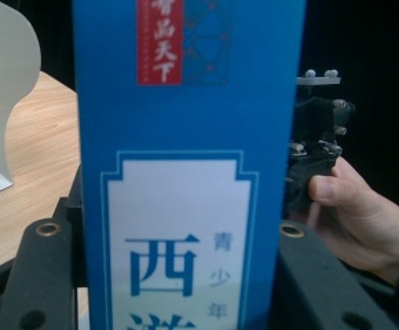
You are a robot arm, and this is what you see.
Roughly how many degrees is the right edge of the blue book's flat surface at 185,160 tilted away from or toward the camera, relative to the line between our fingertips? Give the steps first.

Normal (right, down, forward): x=0.19, y=0.31, z=-0.93
Line between the fingertips: x=0.97, y=0.00, z=0.26
Result: Toward the camera by 3 deg

